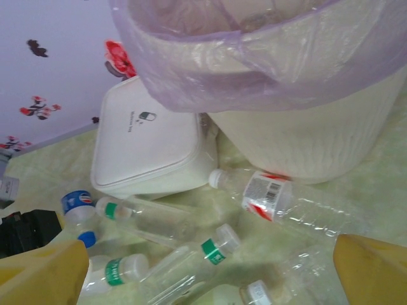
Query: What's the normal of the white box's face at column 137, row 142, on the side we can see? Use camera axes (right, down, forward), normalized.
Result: x=-0.41, y=-0.44, z=-0.80
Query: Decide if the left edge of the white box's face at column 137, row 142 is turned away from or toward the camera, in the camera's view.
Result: away
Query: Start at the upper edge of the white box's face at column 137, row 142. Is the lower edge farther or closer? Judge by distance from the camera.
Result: closer
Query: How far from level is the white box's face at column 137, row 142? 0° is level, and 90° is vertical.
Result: 0 deg
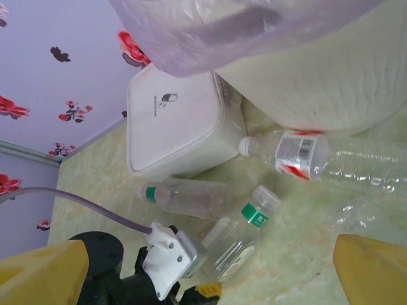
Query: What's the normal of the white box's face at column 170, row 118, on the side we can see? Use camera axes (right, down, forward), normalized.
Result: x=-0.59, y=-0.31, z=-0.75
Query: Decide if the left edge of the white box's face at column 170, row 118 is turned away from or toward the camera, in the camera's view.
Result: away
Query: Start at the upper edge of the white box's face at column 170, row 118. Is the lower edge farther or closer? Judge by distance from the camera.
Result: closer
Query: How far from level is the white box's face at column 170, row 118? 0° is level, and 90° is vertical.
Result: 0 deg
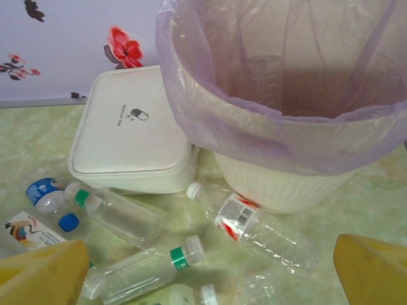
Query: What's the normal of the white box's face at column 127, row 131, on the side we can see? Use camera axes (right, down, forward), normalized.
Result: x=-0.16, y=-0.48, z=-0.86
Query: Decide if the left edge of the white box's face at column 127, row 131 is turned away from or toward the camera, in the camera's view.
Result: away
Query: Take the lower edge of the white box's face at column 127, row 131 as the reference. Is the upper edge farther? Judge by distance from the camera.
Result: yes
